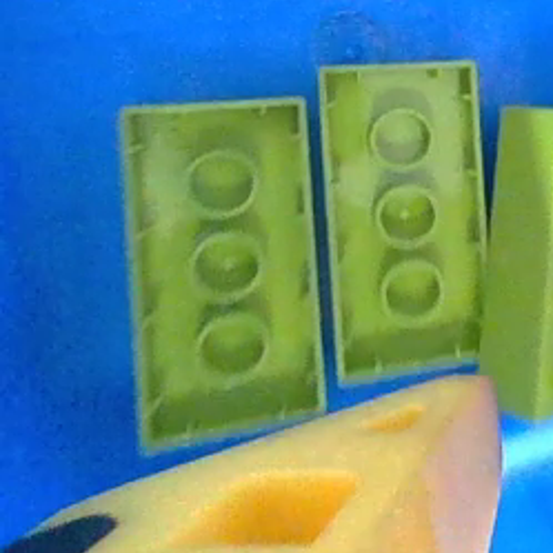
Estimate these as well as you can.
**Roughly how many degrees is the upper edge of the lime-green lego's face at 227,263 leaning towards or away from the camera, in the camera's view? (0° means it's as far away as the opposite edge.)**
6° towards

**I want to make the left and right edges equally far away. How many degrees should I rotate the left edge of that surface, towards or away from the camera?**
turn it 5° towards the camera

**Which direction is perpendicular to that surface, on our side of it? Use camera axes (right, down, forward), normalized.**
x=-0.04, y=0.12, z=-0.99

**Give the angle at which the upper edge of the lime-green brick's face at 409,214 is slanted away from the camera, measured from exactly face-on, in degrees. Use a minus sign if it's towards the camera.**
-3

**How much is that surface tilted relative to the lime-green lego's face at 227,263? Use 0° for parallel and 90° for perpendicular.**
0°

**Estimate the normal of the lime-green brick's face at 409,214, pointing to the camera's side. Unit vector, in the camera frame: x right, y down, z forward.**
x=-0.04, y=0.12, z=-0.99

